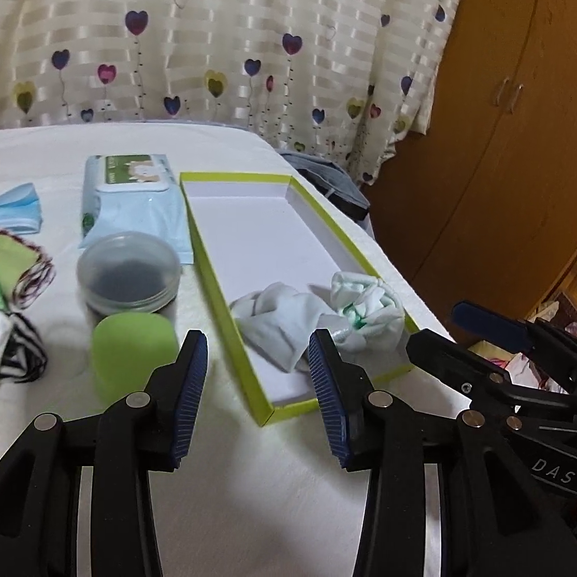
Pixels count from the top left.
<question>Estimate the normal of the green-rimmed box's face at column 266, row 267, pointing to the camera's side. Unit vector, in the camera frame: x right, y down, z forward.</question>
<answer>[0.30, -0.68, -0.67]</answer>
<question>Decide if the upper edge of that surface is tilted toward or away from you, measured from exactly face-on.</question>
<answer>Away.</answer>
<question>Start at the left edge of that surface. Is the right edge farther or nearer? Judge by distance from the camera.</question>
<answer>Farther.</answer>
